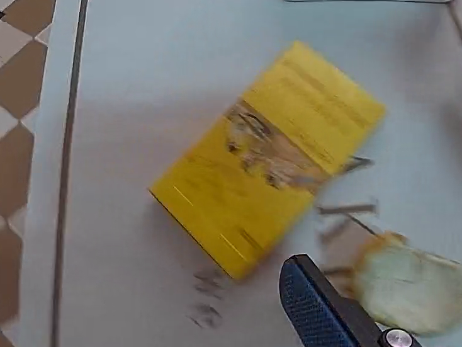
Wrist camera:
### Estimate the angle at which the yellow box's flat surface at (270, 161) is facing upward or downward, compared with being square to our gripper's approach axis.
34° up

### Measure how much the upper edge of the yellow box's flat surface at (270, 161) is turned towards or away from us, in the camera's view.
16° away

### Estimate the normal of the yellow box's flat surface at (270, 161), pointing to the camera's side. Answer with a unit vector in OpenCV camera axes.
x=-0.07, y=-0.24, z=-0.97

